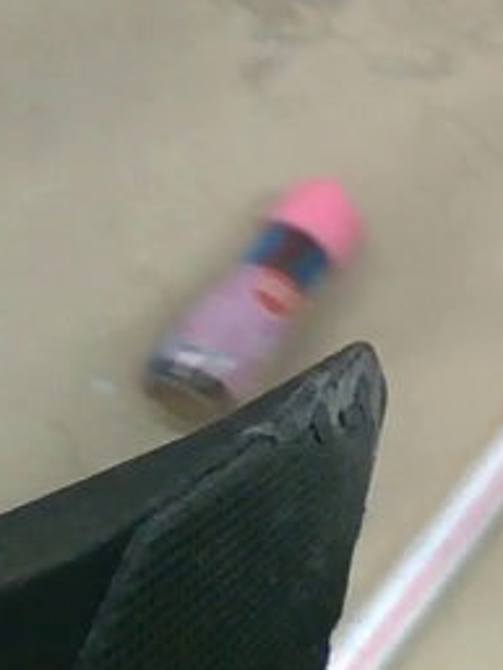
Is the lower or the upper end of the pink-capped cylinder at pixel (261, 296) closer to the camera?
the lower end
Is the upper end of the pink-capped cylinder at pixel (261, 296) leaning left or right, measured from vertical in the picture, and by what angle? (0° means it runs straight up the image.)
34 deg right
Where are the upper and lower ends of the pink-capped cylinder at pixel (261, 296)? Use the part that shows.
(337, 184) and (179, 416)
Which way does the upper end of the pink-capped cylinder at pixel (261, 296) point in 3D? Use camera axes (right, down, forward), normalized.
(0.46, -0.75, 0.48)
